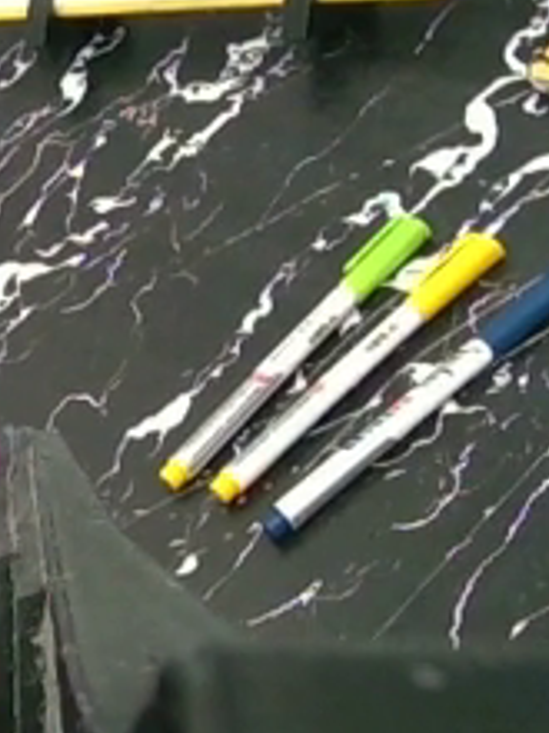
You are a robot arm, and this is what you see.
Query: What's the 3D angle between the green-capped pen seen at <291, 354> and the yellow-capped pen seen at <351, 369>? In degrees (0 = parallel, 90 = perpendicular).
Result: 5°
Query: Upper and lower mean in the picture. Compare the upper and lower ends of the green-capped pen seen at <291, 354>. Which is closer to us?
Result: lower
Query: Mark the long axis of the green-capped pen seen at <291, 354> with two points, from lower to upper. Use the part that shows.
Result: <168, 485> and <418, 219>
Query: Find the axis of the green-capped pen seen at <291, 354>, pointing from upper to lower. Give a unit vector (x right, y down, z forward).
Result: x=-0.65, y=0.69, z=-0.32
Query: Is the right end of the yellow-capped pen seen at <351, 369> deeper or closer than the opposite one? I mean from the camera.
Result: deeper
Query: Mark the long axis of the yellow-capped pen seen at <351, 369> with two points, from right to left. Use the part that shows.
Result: <492, 237> and <215, 495>
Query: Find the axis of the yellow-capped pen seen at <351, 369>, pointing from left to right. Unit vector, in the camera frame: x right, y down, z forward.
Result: x=0.70, y=-0.66, z=0.27
